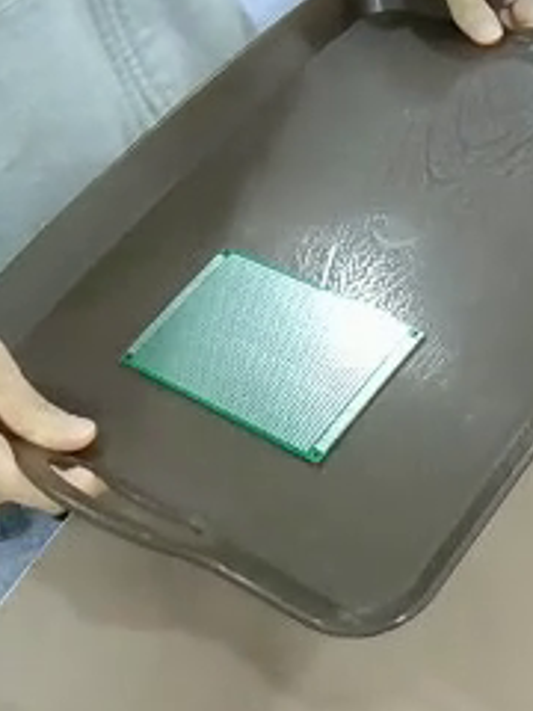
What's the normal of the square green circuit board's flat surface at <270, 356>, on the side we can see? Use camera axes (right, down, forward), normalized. (-0.24, -0.62, -0.74)
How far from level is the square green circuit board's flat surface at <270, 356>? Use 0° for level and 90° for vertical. 4 degrees.
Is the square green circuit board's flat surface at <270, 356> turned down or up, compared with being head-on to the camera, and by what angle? Up by 40 degrees.
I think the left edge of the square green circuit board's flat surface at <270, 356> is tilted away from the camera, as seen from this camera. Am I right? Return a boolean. True
